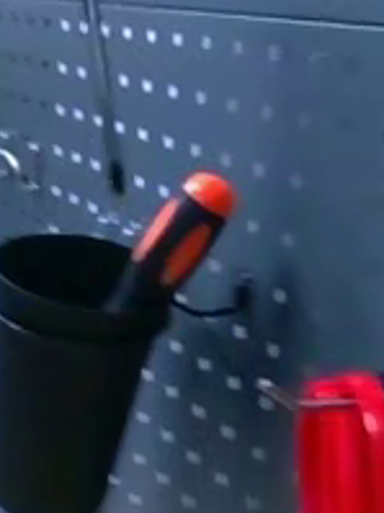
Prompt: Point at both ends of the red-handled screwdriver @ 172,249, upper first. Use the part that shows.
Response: 223,178 and 121,319

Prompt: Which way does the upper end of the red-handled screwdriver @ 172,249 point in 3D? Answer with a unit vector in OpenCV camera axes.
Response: [0.57, -0.79, -0.22]

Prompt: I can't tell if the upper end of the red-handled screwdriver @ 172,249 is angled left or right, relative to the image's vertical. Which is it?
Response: Right.

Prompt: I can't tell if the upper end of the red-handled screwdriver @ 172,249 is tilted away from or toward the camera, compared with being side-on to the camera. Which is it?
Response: Toward.

